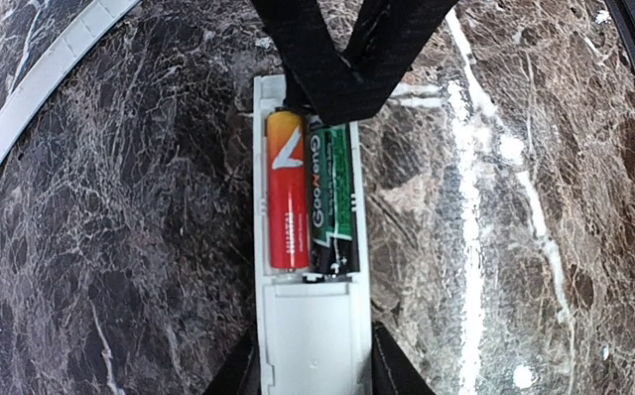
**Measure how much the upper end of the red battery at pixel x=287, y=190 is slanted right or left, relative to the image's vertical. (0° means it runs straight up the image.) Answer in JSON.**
{"direction": "left", "degrees": 3}

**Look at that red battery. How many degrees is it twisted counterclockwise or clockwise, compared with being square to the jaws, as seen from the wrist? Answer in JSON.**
{"direction": "counterclockwise", "degrees": 4}

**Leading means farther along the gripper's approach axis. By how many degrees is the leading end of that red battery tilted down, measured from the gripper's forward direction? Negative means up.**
-52

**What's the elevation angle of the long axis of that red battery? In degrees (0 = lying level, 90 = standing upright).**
2 degrees

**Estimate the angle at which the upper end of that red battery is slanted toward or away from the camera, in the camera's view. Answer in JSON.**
{"direction": "away", "degrees": 9}

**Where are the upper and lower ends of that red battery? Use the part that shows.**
x=282, y=111 and x=292, y=269

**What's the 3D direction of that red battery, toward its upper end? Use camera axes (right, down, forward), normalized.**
x=-0.07, y=-0.99, z=0.12

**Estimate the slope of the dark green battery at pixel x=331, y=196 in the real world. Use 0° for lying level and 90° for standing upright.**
0 degrees

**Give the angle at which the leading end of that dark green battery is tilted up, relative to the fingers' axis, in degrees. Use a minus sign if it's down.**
51

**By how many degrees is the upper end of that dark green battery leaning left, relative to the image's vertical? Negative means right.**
1

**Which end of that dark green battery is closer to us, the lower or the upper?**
the lower end

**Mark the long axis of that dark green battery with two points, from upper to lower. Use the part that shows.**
x=330, y=118 and x=332, y=274

